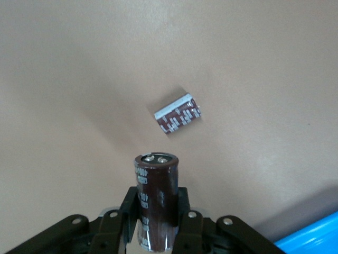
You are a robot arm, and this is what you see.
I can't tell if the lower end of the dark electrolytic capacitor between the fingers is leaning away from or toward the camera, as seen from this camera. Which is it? away
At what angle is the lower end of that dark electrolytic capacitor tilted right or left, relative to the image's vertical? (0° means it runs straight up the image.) 4° right
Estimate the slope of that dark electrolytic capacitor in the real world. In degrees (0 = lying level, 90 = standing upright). 0°
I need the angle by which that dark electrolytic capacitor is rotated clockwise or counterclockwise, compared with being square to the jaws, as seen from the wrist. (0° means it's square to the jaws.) 1° counterclockwise
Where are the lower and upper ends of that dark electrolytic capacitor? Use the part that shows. <160, 251> and <154, 152>
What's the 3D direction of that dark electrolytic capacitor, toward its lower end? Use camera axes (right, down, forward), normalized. [0.05, 0.98, 0.17]
